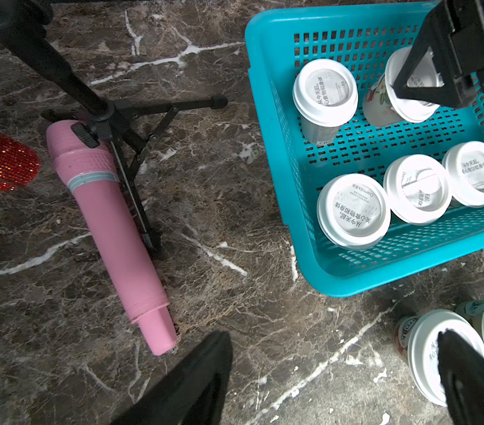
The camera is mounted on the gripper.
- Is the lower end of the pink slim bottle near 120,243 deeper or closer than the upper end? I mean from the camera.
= closer
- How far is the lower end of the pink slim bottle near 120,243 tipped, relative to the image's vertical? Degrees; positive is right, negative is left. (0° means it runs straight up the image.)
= 24
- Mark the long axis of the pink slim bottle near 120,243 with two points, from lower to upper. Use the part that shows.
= 167,350 and 65,120
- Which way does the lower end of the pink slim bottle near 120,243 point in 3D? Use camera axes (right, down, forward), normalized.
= [0.43, 0.88, -0.21]
